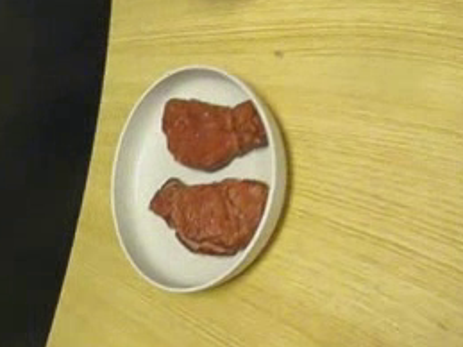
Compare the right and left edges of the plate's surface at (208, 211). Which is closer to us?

The right edge.

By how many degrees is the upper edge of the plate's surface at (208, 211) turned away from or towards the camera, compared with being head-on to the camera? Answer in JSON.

{"direction": "away", "degrees": 9}

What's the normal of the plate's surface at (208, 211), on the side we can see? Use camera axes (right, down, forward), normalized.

[-0.72, -0.14, -0.68]

